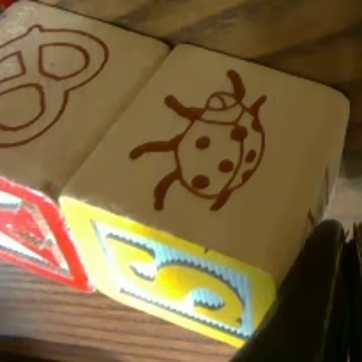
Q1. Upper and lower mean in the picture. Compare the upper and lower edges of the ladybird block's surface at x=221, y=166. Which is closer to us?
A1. lower

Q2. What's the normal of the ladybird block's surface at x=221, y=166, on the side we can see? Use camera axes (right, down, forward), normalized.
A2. [-0.09, -0.53, -0.84]

